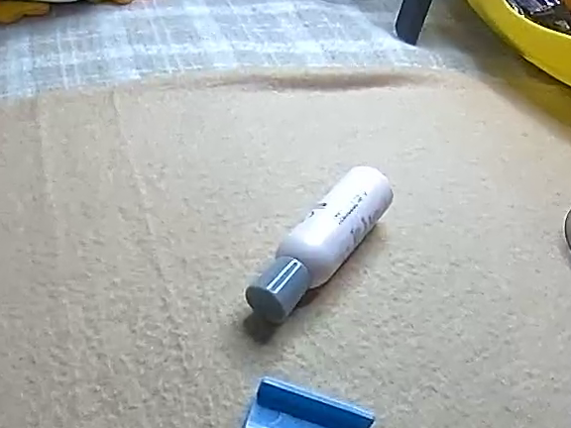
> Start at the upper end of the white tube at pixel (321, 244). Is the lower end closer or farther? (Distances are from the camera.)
Closer.
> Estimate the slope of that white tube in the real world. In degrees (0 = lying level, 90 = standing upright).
5 degrees.
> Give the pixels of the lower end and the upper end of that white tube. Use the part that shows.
(258, 314) and (383, 175)
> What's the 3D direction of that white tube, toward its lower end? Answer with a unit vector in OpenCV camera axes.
[-0.57, 0.58, -0.59]
